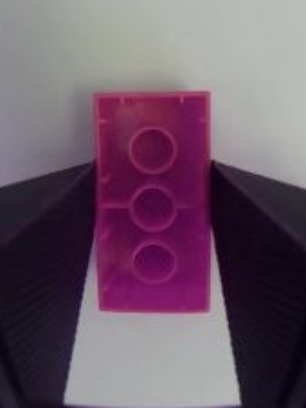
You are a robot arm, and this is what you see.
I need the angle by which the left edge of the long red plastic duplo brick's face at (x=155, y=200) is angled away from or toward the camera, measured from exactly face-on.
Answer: 5 degrees away.
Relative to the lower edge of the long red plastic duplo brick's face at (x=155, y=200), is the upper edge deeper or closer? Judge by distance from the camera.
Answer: Closer.
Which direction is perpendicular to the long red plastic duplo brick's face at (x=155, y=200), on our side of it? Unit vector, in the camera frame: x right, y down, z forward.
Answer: (-0.08, 0.23, -0.97)
